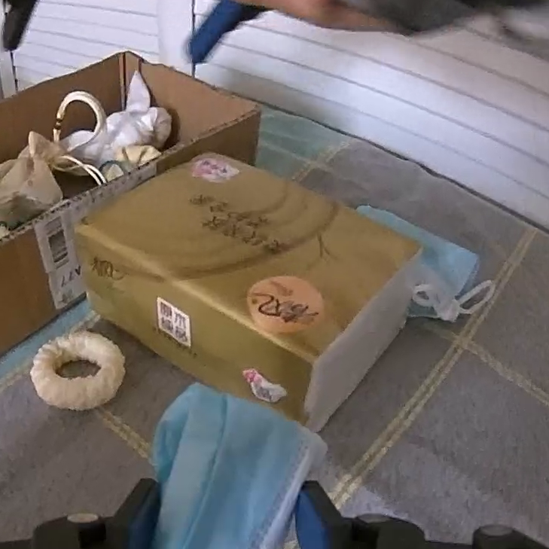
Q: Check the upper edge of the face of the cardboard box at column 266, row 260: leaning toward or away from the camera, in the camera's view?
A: Away from the camera.
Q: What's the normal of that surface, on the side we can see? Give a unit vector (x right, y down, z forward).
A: x=0.08, y=-0.74, z=-0.66
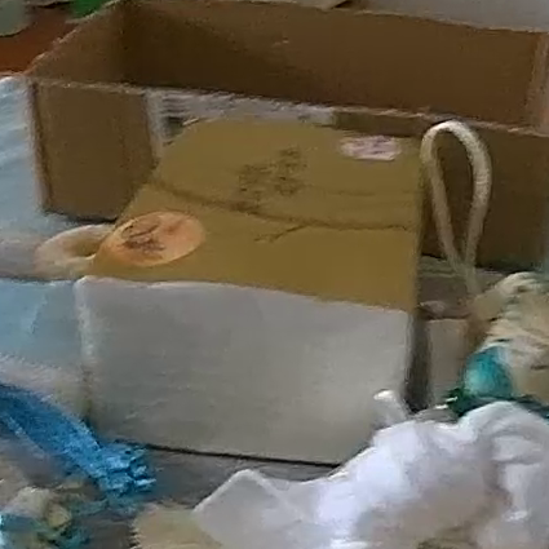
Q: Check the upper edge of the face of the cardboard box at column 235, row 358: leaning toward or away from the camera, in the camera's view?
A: Toward the camera.
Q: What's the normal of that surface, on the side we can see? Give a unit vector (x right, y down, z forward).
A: x=-0.15, y=0.44, z=-0.88
